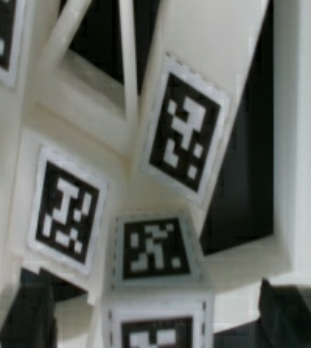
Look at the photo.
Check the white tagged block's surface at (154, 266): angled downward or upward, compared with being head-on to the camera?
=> Up.
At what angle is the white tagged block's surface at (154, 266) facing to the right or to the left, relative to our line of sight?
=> 0 deg.
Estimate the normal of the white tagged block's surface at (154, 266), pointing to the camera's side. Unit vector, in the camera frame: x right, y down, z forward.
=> x=-0.01, y=-0.93, z=-0.37
